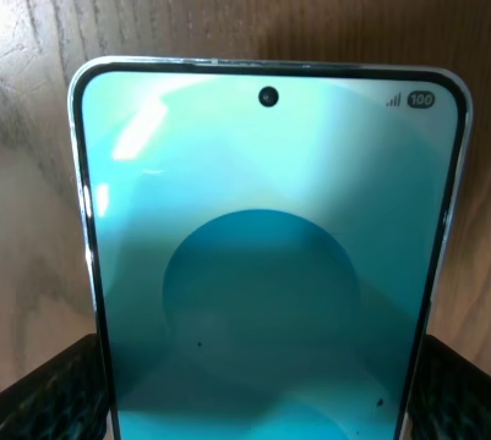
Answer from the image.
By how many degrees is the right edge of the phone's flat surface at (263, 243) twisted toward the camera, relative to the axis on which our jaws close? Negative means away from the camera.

1

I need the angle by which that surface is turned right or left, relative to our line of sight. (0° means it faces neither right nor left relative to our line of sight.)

0 degrees

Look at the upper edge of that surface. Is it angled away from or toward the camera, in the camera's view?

Toward

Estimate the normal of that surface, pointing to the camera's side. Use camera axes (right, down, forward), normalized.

[-0.04, 0.31, -0.95]

